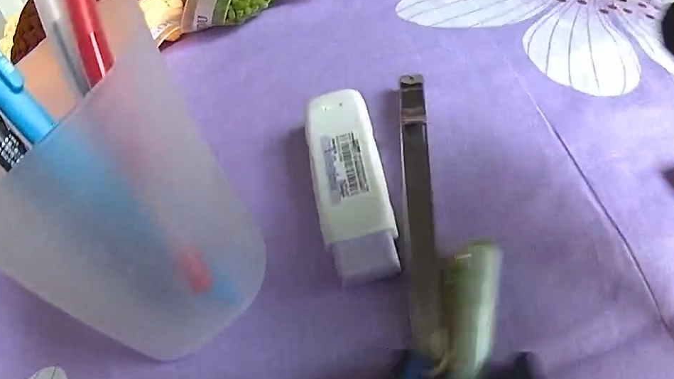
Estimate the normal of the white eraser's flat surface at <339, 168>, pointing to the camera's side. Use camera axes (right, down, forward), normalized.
x=-0.19, y=-0.51, z=-0.84
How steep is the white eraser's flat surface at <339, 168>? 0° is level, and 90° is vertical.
6 degrees.
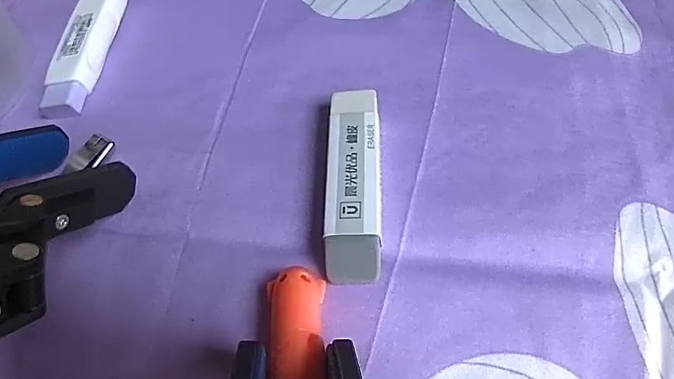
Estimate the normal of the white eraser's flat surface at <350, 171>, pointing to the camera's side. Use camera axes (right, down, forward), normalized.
x=-0.14, y=-0.53, z=-0.84
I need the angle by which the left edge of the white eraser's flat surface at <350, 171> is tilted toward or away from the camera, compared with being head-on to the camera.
Away by 8 degrees.
